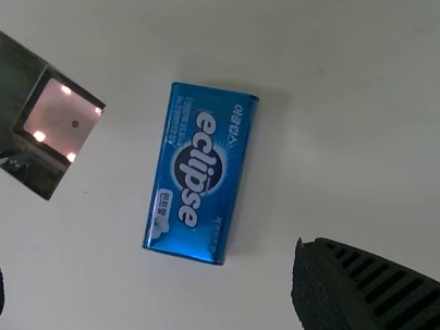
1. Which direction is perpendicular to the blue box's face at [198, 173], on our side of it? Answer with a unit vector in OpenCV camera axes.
(-0.03, -0.02, -1.00)
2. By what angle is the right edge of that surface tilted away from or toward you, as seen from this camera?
5° toward me
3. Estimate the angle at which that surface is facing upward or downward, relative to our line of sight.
0°
